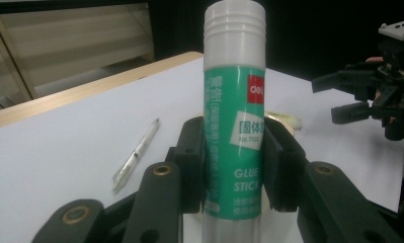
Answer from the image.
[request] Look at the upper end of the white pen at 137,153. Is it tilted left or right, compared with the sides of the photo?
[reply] right
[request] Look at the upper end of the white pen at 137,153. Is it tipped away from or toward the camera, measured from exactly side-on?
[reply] away
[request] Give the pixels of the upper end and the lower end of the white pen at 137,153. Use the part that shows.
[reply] 159,119 and 112,191
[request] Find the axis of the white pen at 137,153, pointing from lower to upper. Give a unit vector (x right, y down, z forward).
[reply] [0.22, -0.57, 0.79]
